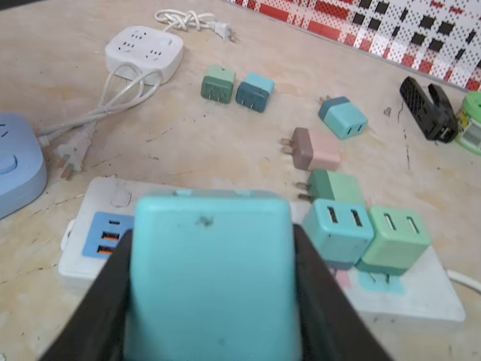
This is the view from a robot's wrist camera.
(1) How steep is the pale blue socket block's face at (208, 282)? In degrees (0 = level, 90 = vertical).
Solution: 37 degrees
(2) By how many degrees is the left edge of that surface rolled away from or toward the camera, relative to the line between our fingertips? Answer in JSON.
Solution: {"direction": "toward", "degrees": 1}
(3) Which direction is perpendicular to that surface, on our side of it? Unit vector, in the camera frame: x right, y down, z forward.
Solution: [0.12, -0.01, -0.99]
